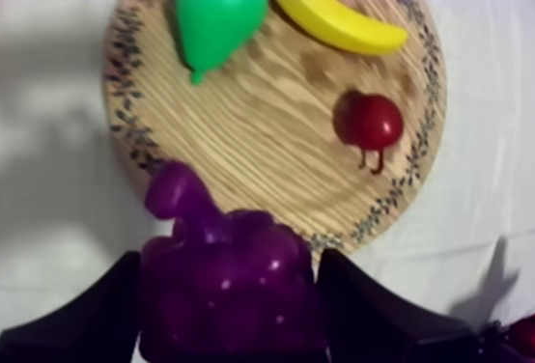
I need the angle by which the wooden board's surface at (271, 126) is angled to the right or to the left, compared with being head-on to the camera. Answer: To the right by 22 degrees.
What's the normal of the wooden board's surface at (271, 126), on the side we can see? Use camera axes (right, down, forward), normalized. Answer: x=0.36, y=0.18, z=-0.92
